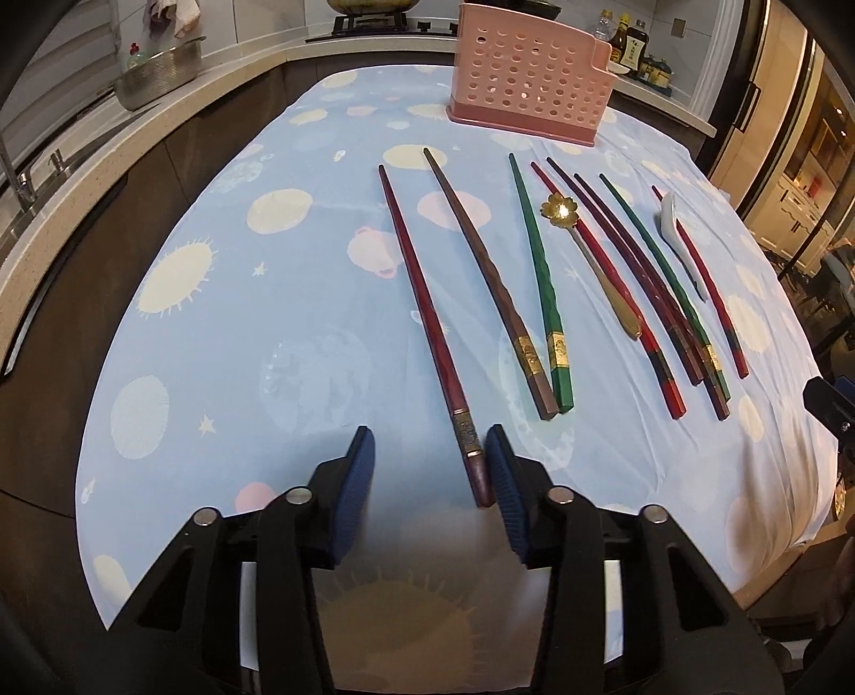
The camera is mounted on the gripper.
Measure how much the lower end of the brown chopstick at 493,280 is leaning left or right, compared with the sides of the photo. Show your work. Ends: lower 551,418; upper 424,148
Result: Right by 25 deg
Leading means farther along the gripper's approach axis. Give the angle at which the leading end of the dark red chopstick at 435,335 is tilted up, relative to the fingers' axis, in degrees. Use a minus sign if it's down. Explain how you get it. Ends: upper 379,165; lower 488,506
Axis, lower to upper (right, down, forward): (-0.25, -0.84, 0.48)
Fingers: (-0.01, -0.27, 0.96)
Result: 45
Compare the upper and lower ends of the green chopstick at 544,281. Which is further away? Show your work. Ends: upper 510,153; lower 564,412
Axis, lower to upper (right, down, forward): (0.07, -0.85, 0.53)
Result: The upper end
